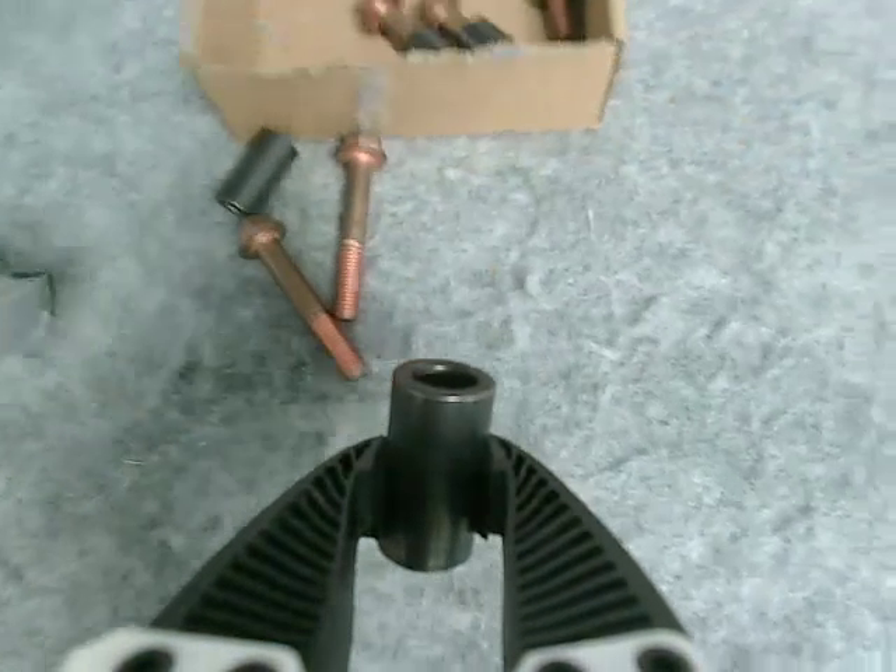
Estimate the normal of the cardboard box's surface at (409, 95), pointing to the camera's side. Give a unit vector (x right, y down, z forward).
[0.02, 0.97, -0.23]

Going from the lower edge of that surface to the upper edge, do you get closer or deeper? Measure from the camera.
Closer.

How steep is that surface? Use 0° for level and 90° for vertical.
86 degrees.

